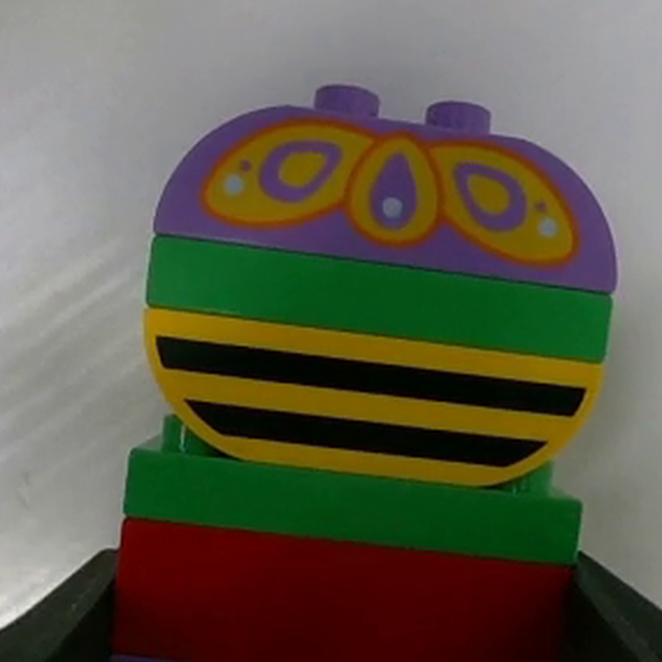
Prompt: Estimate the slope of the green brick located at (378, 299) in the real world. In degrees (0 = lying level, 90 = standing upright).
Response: 1°

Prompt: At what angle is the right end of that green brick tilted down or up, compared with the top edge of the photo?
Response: down by 7°

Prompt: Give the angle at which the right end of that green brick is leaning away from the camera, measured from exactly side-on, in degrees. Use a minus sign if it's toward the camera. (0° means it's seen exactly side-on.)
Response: 4

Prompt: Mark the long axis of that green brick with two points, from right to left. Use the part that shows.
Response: (609, 329) and (148, 269)

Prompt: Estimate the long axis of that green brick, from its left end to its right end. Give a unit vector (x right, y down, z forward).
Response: [0.99, 0.13, 0.01]

